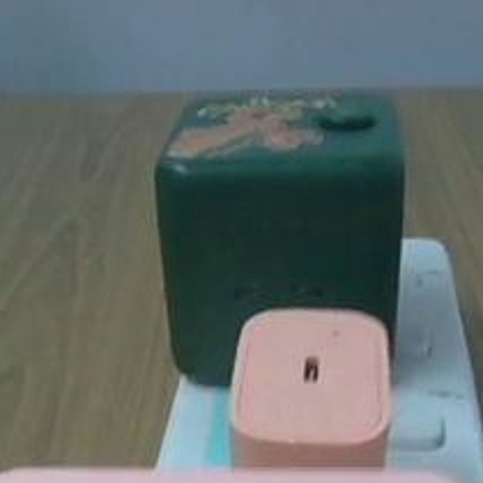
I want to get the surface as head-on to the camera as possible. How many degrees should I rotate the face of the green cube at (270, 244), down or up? turn it 23 degrees up
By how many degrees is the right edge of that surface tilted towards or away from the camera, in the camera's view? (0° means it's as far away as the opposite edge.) 2 degrees towards
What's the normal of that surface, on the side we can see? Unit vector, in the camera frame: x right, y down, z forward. [-0.05, 0.38, -0.92]
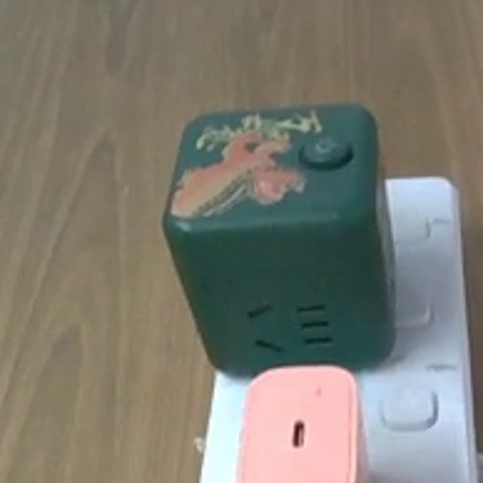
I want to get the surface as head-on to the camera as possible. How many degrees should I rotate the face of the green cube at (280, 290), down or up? turn it 40 degrees up
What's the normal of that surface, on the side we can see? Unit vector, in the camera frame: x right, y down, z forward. [-0.07, 0.61, -0.79]
